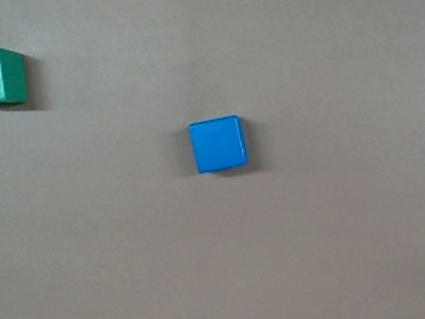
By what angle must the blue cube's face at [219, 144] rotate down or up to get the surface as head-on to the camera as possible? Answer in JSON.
{"turn": "up", "degrees": 4}

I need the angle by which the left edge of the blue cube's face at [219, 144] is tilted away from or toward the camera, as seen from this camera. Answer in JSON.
{"direction": "away", "degrees": 11}

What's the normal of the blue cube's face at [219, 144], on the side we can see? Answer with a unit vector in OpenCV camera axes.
[-0.20, 0.10, -0.97]

